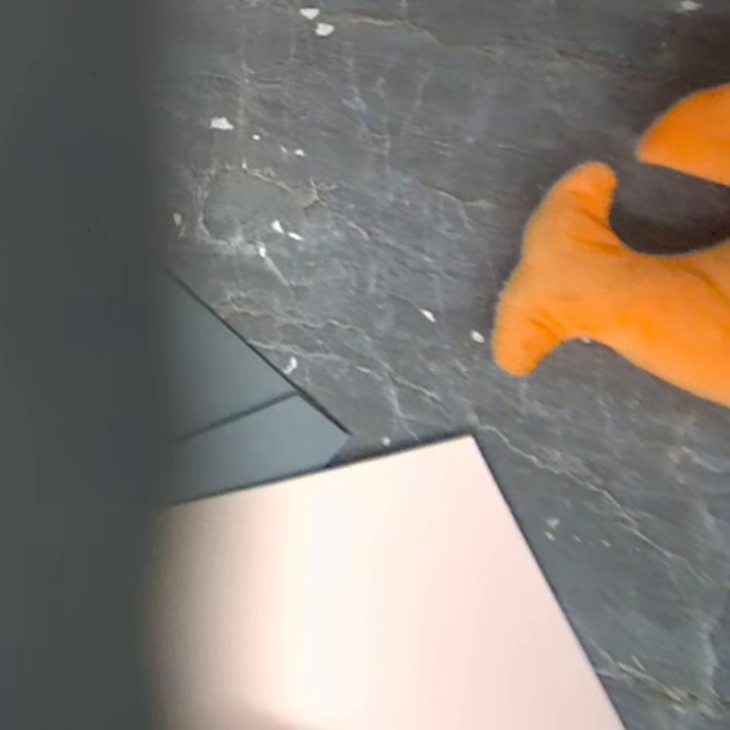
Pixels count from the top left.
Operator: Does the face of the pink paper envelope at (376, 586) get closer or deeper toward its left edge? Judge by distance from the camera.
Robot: closer
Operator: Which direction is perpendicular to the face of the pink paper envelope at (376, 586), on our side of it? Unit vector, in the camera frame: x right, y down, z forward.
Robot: (0.32, -0.01, -0.95)
